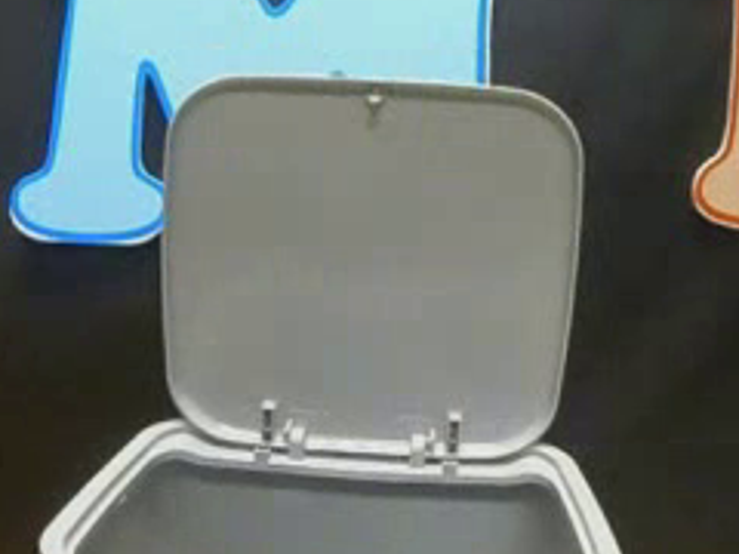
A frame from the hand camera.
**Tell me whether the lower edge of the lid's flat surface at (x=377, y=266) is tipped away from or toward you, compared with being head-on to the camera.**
Away

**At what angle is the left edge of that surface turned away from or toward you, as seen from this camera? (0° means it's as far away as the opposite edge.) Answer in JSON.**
{"direction": "away", "degrees": 4}

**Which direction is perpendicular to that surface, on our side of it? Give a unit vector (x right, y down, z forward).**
(-0.08, 0.27, -0.96)

